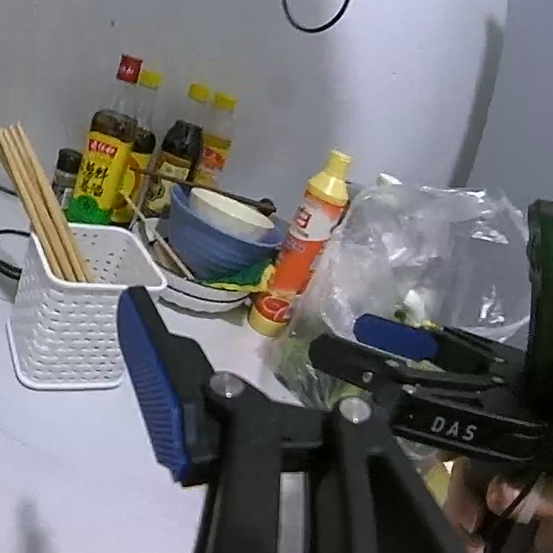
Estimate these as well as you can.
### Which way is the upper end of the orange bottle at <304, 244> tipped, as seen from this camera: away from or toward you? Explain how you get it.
Ends: upper <343, 153>; lower <258, 331>
Axis, lower to upper (right, down, forward): [0.44, -0.84, -0.33]
Result: toward

